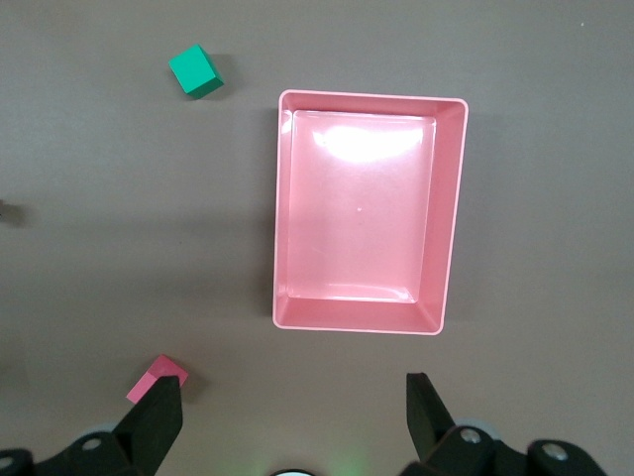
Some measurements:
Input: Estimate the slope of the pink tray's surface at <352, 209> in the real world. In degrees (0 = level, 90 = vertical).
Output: 1 degree
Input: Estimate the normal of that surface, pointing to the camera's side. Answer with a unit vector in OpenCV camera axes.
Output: x=-0.02, y=0.21, z=-0.98
